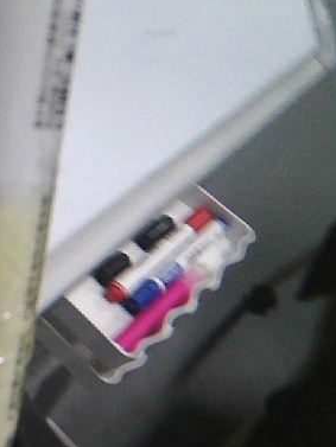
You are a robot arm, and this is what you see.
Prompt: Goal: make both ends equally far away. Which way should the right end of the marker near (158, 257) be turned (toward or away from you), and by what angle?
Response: turn it toward me by 46°

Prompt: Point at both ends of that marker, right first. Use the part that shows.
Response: (211, 212) and (108, 300)

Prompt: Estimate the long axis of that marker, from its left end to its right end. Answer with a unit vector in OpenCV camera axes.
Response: (0.50, -0.43, 0.75)

